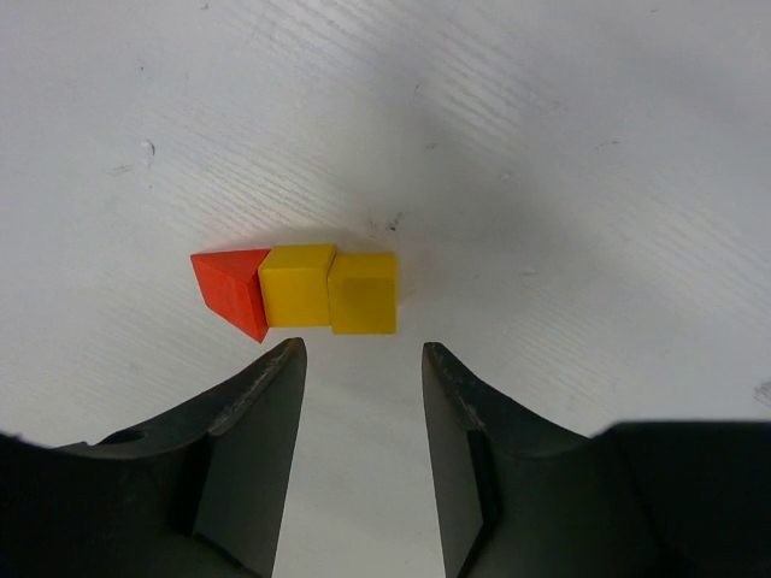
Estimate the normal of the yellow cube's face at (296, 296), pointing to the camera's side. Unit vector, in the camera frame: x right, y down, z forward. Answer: x=0.00, y=0.42, z=-0.91
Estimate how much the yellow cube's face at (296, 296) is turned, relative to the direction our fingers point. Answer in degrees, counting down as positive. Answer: -25
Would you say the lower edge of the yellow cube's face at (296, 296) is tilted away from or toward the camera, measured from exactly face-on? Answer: Away from the camera.
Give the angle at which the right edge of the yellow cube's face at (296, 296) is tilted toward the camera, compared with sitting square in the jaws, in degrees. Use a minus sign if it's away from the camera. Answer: 0
